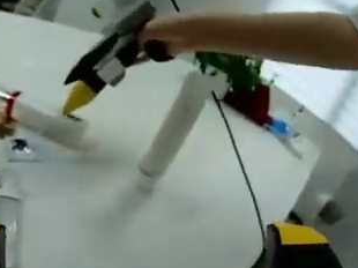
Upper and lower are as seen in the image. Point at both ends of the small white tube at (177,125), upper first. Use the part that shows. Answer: (205,72) and (147,176)
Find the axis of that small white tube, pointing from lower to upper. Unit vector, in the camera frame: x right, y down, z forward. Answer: (0.46, -0.81, -0.36)
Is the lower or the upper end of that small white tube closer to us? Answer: the upper end
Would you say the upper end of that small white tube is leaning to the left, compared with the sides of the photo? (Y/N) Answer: N
